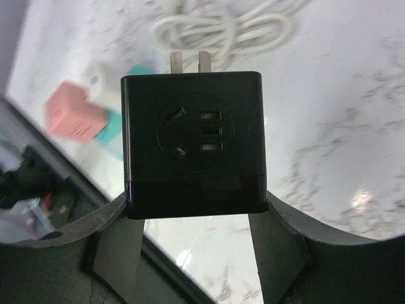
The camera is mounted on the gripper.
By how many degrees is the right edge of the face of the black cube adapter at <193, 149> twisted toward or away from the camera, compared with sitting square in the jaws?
2 deg away.
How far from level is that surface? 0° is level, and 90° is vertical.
32 deg.
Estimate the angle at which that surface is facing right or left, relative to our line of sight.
1 deg right.
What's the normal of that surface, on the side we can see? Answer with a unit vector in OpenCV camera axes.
[0.05, 0.01, -1.00]
